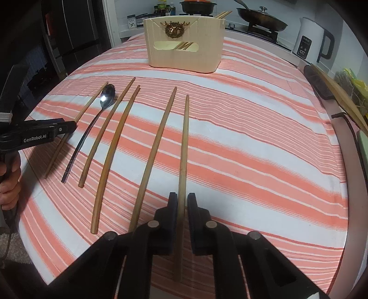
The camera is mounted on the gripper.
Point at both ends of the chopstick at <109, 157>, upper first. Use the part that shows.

<139, 85> and <93, 234>

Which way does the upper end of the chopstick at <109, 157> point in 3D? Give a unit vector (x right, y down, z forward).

(0.03, -0.83, 0.56)

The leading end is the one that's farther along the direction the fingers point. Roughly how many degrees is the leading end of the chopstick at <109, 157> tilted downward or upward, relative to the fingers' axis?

upward by 45°

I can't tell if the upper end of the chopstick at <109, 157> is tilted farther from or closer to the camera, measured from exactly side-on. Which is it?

farther from the camera

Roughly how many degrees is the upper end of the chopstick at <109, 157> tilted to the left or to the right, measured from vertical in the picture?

to the right by 17°

